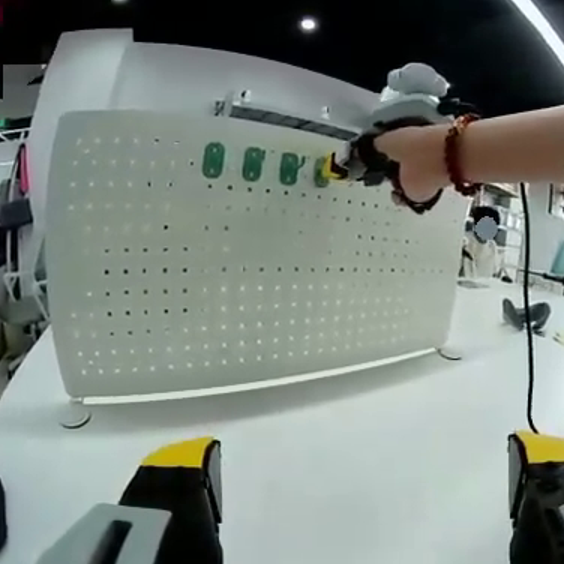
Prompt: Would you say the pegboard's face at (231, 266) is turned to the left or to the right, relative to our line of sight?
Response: to the right

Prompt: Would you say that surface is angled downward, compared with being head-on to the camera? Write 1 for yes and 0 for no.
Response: 1

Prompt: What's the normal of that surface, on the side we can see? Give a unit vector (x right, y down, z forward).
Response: x=0.37, y=0.22, z=-0.90

